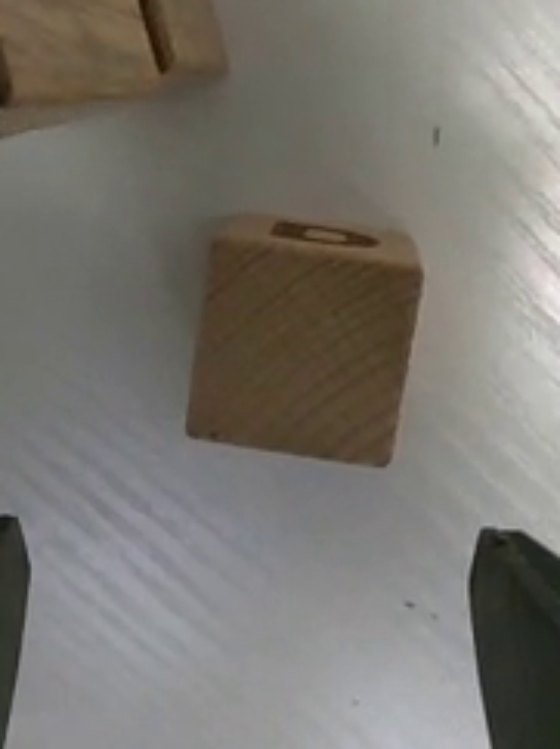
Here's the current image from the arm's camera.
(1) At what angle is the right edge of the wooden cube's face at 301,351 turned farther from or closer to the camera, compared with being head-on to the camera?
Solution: closer to the camera by 3 degrees
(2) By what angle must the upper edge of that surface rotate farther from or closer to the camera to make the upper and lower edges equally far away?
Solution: turn it farther from the camera by 12 degrees
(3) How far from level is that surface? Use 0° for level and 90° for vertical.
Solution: 1 degree
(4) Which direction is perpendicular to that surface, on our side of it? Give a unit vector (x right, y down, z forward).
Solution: x=-0.06, y=0.23, z=-0.97
